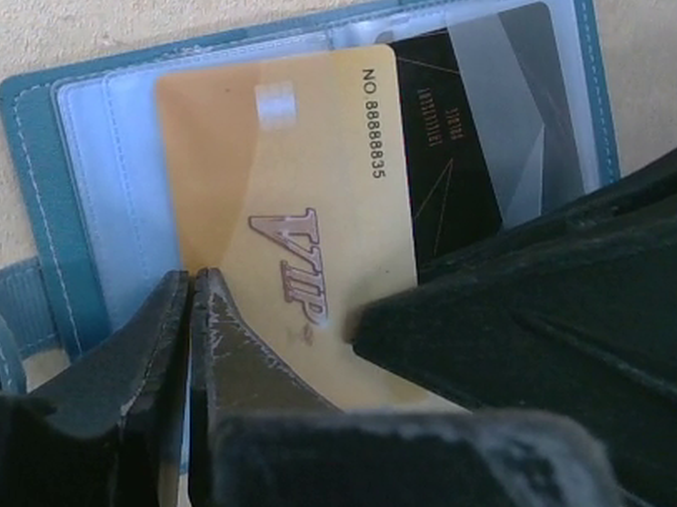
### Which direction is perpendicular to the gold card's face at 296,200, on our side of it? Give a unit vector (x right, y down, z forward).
[0.14, 0.25, -0.96]

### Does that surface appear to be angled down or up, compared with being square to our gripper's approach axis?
up

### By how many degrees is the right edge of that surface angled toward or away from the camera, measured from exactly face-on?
5° away from the camera

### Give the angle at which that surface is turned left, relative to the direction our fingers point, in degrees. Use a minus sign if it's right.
3

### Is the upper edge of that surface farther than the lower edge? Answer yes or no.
no

